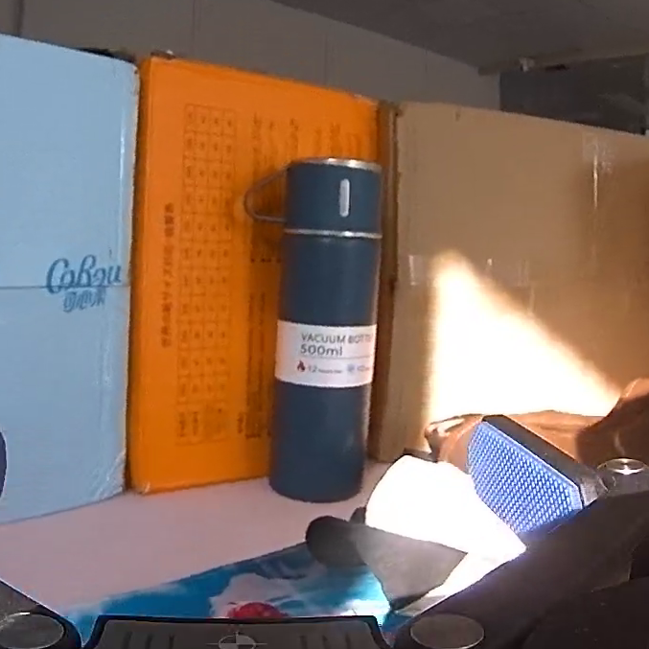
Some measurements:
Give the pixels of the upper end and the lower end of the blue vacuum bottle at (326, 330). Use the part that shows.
(330, 158) and (318, 502)
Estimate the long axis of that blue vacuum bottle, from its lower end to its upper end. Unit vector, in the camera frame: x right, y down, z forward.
(0.03, -0.99, -0.13)
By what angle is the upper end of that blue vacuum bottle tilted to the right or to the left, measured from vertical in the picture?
to the right by 2°
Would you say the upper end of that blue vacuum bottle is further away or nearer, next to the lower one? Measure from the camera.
nearer
